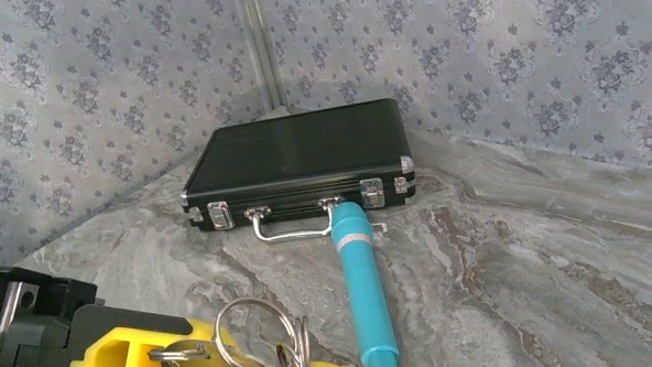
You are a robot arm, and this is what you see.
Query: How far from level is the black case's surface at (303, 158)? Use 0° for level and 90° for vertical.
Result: 1 deg
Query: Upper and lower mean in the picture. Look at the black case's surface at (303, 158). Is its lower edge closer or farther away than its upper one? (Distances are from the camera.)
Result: closer
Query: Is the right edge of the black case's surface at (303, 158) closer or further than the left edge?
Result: closer
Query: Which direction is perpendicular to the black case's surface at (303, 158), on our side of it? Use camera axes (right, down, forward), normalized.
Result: x=-0.19, y=-0.83, z=-0.53
